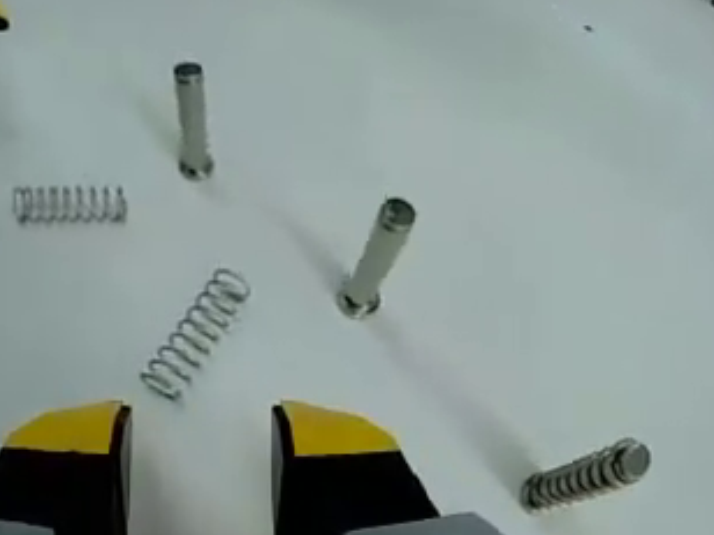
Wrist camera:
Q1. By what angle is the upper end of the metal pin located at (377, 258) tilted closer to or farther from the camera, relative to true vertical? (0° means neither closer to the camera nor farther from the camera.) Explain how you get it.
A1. Ends: upper (404, 200); lower (348, 315)
Axis, lower to upper (right, down, forward): x=0.23, y=-0.51, z=-0.83
Up: x=0.22, y=-0.53, z=-0.82
Result: closer by 1°

